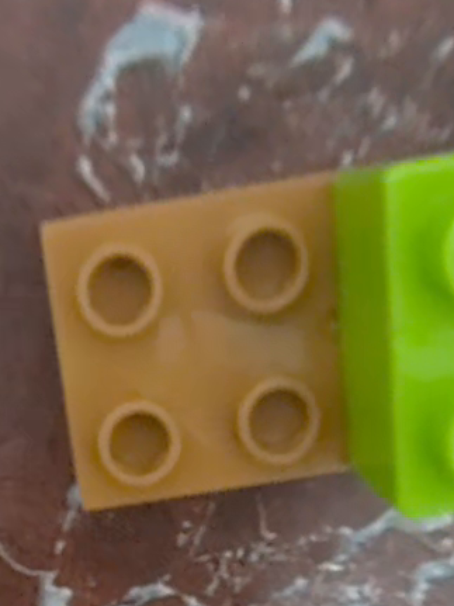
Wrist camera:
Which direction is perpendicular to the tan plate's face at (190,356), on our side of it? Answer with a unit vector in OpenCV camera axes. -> x=0.14, y=0.05, z=-0.99
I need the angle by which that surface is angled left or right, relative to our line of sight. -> 6 degrees right
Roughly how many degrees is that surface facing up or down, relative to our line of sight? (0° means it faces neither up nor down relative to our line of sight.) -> 6 degrees down
